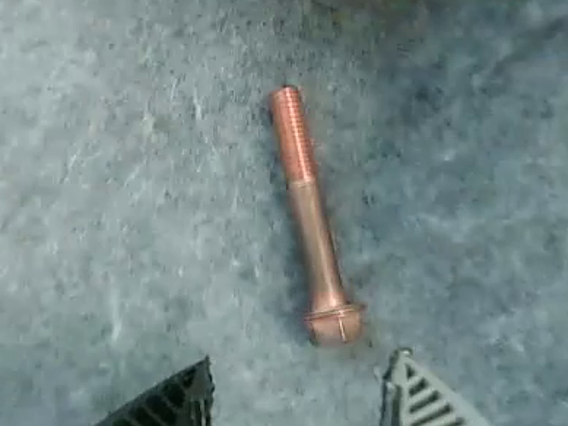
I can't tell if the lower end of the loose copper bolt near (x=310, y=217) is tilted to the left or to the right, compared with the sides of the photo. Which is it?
Right.
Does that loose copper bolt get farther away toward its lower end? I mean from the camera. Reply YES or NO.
NO
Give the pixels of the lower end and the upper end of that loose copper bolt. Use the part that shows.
(x=338, y=344) and (x=281, y=87)
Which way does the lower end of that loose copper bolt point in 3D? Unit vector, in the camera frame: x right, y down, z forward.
x=0.21, y=0.96, z=-0.17
